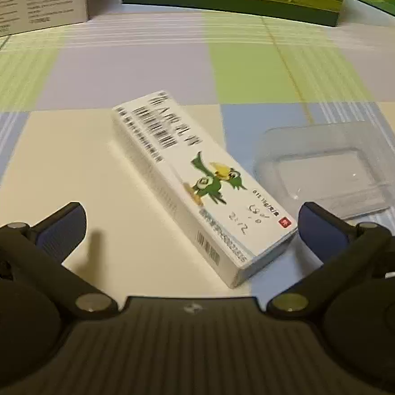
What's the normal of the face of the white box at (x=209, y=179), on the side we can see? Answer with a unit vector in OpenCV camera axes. [0.06, -0.56, -0.83]
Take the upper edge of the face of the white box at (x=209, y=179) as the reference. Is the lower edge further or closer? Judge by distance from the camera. Closer
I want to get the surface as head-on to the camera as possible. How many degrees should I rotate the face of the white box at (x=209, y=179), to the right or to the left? Turn it to the left by 6 degrees
